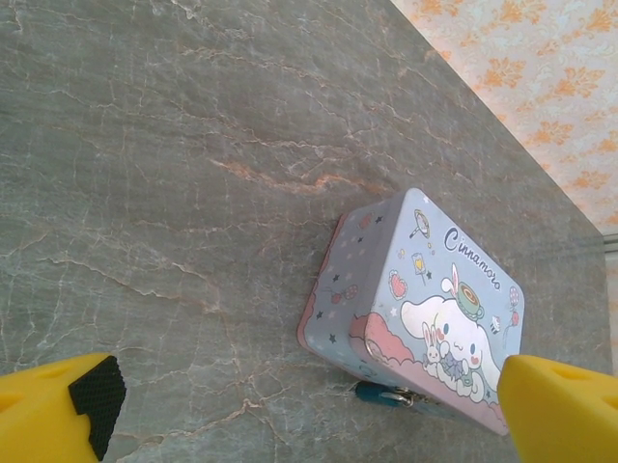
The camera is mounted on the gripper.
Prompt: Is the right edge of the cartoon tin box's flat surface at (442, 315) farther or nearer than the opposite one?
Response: Farther

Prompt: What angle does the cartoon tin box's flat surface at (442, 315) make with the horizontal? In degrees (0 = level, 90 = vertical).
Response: 1 deg

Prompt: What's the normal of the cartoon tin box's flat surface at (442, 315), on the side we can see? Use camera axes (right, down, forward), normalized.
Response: [0.59, -0.18, -0.79]

